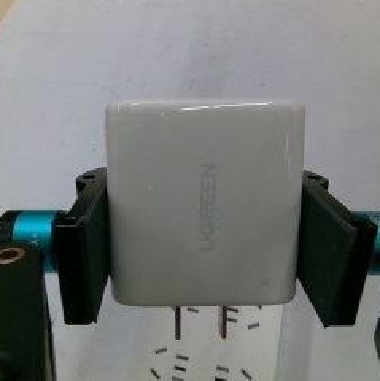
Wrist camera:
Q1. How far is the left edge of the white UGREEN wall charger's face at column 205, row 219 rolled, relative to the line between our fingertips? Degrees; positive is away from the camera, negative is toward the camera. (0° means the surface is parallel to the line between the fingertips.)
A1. 1

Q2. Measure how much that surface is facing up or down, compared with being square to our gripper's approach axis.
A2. 5 degrees up

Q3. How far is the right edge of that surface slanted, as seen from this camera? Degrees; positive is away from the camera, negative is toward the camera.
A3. 5

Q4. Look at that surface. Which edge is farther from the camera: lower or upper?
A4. lower

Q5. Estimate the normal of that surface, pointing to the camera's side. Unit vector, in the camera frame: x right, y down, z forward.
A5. [0.05, 0.21, -0.98]

